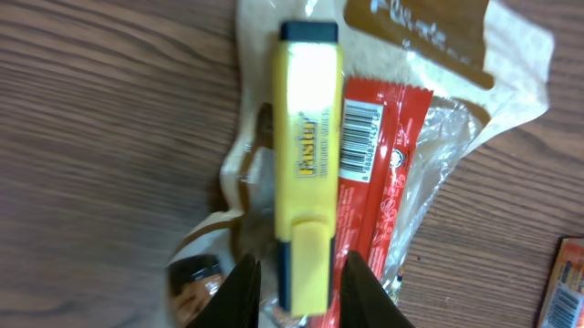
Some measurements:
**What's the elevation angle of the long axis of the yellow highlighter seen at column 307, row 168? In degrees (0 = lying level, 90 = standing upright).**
2°

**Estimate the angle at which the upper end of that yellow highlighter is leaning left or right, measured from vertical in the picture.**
2° right

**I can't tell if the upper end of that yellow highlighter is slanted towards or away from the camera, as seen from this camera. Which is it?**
Towards

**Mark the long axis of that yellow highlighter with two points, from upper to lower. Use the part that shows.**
column 313, row 21 and column 301, row 316

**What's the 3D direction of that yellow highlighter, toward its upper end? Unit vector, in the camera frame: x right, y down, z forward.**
(0.03, -0.98, -0.19)

